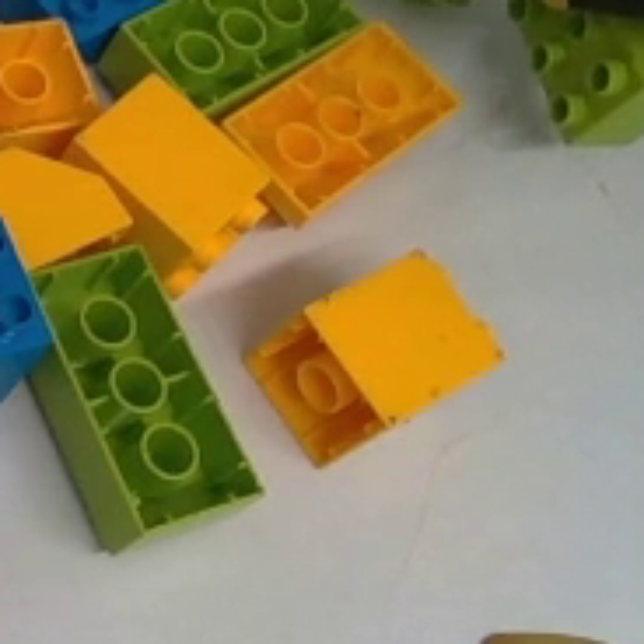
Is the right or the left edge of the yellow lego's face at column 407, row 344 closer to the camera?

The left edge

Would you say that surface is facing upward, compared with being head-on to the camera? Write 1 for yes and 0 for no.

1

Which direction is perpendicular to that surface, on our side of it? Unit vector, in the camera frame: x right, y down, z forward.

(0.46, -0.41, -0.79)

